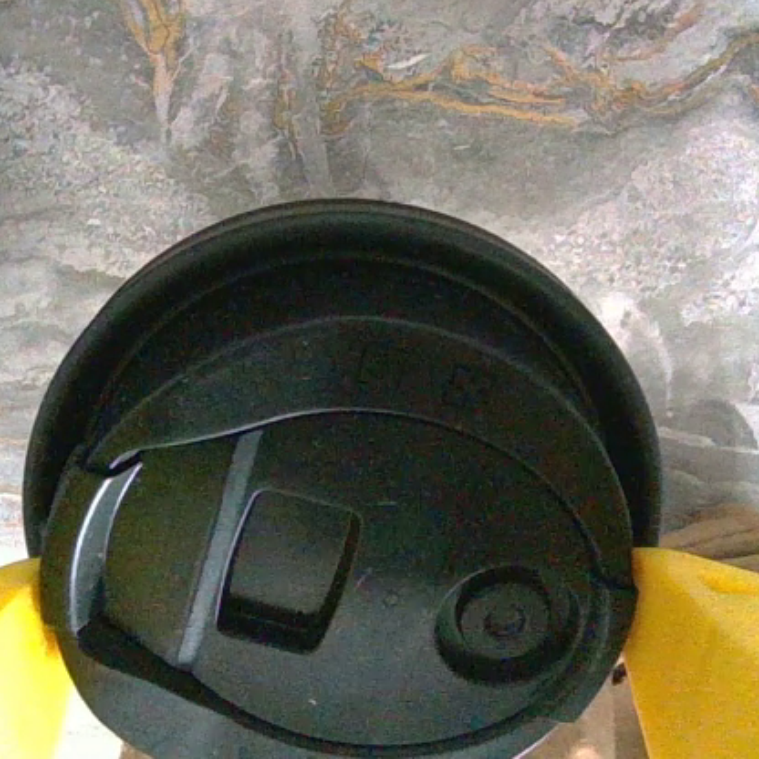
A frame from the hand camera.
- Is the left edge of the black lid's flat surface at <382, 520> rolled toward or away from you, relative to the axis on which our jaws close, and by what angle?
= 1 deg toward
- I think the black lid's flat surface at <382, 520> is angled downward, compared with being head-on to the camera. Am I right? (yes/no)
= yes
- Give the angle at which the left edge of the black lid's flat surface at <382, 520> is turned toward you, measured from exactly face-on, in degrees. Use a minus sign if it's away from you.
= 4
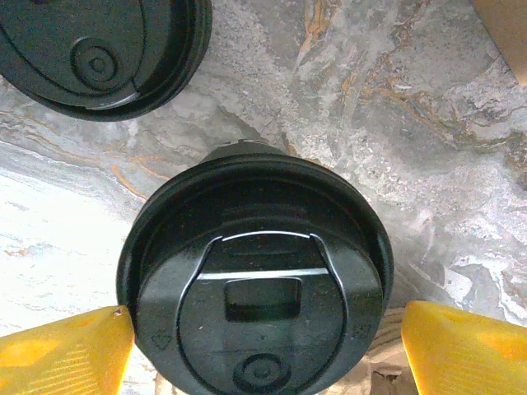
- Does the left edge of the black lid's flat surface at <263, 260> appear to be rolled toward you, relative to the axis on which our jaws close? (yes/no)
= yes
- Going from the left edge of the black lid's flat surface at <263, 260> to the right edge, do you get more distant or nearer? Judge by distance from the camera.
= more distant
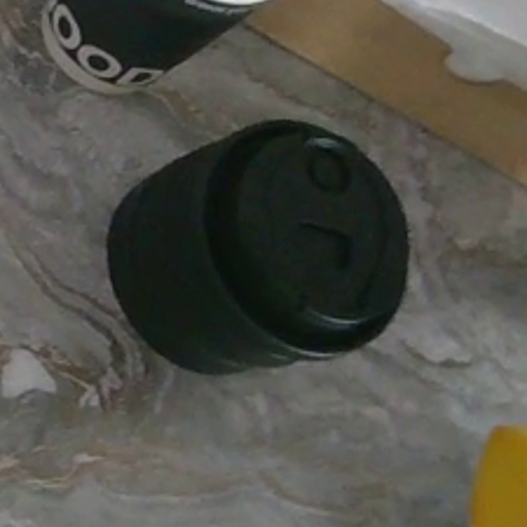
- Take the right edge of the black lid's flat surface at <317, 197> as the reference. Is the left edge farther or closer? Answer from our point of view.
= closer
